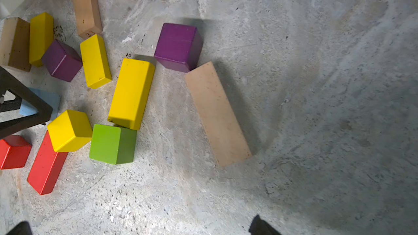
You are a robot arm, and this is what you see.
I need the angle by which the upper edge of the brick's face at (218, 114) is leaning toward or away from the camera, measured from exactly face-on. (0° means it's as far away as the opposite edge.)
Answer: 7° away
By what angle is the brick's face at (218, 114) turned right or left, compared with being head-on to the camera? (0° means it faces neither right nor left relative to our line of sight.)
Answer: 6° left
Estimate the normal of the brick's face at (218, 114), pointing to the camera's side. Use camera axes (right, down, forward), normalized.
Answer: (-0.14, -0.10, -0.98)
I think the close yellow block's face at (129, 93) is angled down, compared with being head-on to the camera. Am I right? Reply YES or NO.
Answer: NO
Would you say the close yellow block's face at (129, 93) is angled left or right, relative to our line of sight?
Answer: left
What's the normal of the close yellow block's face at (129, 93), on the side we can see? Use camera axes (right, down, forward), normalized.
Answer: (-0.08, -0.09, -0.99)
